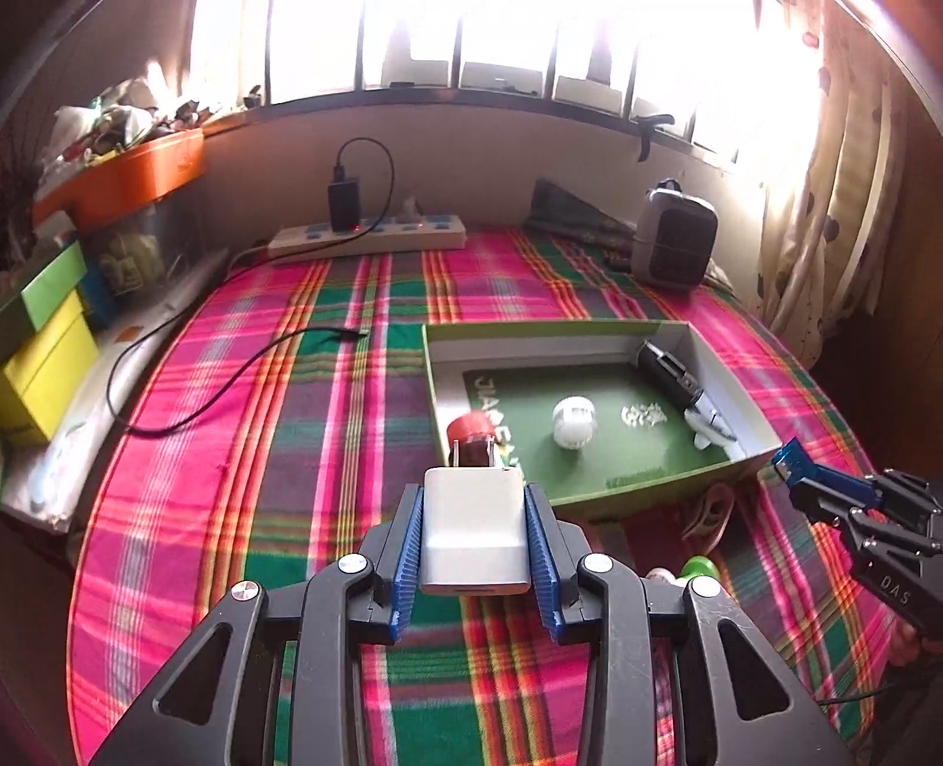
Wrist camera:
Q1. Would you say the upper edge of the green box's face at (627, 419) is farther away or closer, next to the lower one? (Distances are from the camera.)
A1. Farther away.

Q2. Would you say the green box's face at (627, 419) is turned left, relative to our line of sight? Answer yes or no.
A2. No.

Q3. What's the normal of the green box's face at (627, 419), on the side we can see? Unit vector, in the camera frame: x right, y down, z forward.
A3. (0.08, -0.73, -0.68)

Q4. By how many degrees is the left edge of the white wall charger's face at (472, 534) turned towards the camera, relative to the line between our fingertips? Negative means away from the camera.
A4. -5

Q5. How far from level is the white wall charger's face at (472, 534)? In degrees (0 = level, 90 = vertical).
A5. 12 deg.

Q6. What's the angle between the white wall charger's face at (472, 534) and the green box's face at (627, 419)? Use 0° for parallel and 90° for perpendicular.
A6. 12 deg.

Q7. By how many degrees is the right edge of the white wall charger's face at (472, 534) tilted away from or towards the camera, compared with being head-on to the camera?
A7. 4 deg towards.

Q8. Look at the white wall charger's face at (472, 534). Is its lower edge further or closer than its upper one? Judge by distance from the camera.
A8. Closer.

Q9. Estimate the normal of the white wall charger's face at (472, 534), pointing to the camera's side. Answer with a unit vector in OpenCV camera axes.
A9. (-0.06, -0.62, -0.78)

